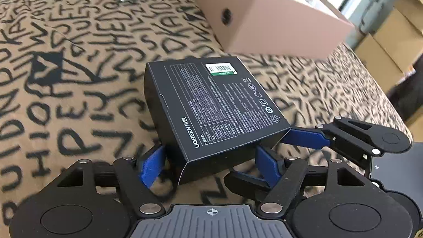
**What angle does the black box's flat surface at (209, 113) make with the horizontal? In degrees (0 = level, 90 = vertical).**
6 deg.

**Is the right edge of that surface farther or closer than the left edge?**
Farther.

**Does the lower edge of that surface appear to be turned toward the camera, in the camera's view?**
Yes.

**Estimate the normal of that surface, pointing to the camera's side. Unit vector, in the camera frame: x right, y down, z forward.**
x=0.26, y=-0.59, z=-0.77

